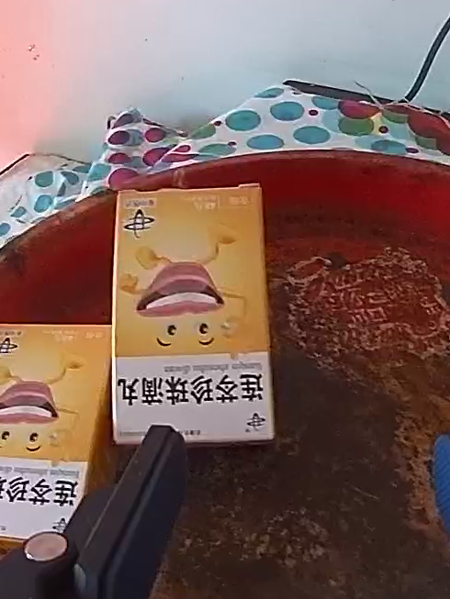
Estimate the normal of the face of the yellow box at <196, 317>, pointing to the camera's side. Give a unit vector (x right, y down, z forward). (-0.04, -0.26, -0.96)
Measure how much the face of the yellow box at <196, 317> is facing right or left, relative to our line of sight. 5 deg left.
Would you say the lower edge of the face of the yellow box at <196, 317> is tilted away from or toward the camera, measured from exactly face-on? Toward the camera.
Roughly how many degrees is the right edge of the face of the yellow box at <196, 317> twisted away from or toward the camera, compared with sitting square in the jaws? 5 deg away from the camera.
